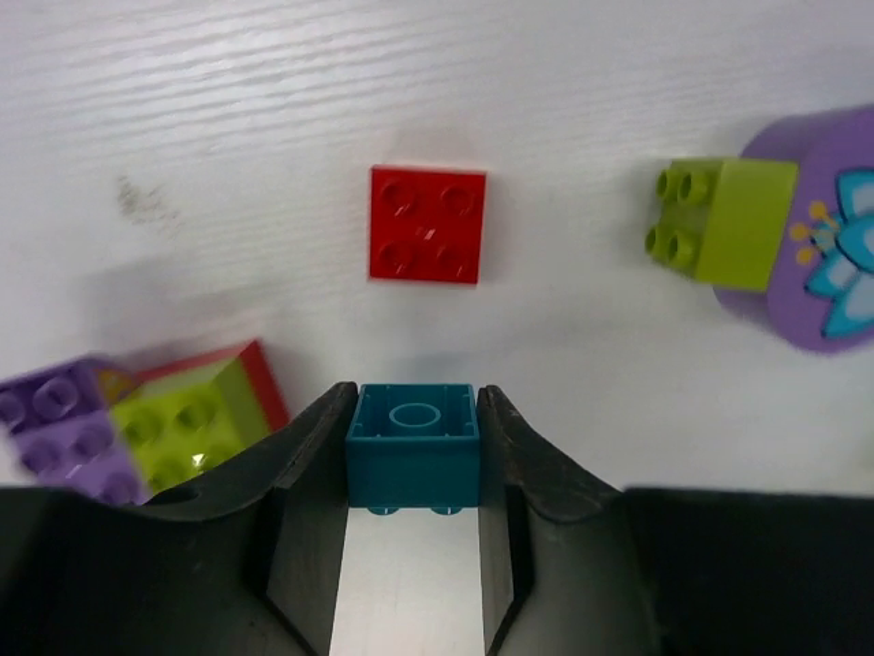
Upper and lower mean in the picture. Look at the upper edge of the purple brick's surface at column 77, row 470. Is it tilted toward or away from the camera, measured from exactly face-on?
toward
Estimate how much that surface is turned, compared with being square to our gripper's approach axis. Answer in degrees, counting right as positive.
4
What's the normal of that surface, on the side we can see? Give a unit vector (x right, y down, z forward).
x=0.07, y=0.26, z=-0.96
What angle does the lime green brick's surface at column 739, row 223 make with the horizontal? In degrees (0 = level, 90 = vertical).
2 deg
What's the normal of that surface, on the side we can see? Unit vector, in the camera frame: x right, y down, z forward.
x=-0.05, y=0.29, z=-0.95
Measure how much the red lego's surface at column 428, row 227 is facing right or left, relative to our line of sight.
2 deg left
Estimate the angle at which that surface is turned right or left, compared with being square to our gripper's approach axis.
2 deg left
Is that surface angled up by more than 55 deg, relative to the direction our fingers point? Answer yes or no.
no
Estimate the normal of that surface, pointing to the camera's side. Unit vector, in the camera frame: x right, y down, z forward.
x=-0.02, y=0.27, z=-0.96
